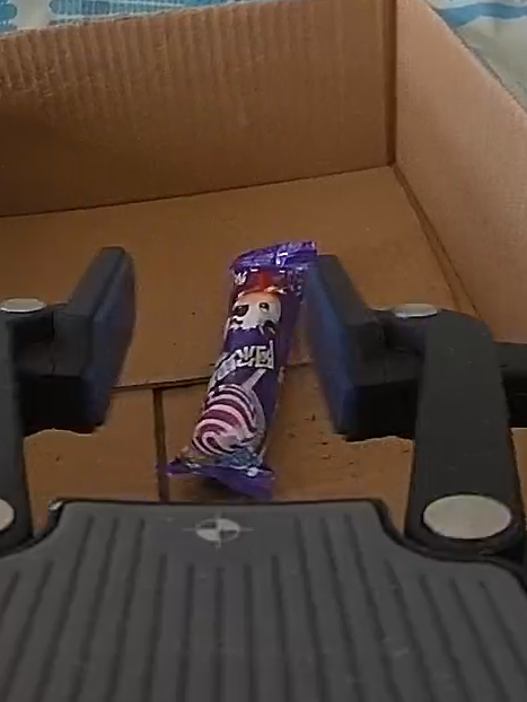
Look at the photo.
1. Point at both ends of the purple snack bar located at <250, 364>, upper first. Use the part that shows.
<281, 236> and <217, 490>
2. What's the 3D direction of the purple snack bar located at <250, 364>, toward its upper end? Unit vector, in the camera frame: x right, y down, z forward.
x=0.19, y=-0.80, z=0.57
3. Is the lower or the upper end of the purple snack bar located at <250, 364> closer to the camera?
lower
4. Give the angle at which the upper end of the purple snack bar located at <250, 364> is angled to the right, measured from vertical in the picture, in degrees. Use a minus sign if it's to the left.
14
